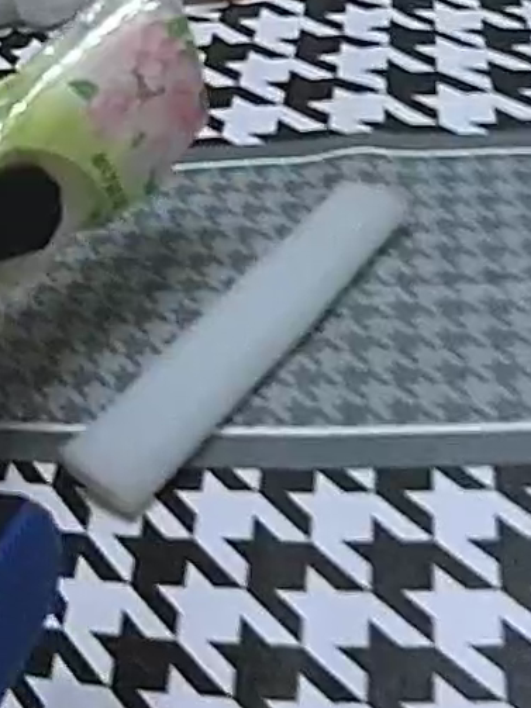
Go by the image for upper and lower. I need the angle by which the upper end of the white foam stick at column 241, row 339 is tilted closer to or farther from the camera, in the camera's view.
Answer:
27 deg farther from the camera.
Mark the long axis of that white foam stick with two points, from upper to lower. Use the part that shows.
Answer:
column 391, row 184 and column 94, row 495
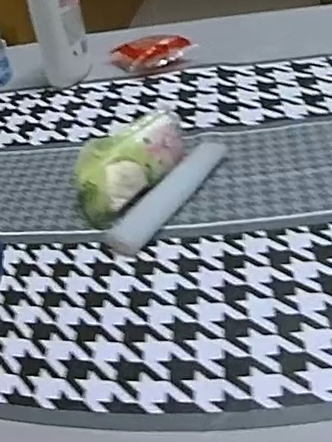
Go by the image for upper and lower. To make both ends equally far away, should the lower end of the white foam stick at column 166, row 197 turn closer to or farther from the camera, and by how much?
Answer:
Turn it 37 deg farther from the camera.
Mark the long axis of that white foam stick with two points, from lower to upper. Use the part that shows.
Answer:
column 113, row 253 and column 220, row 140
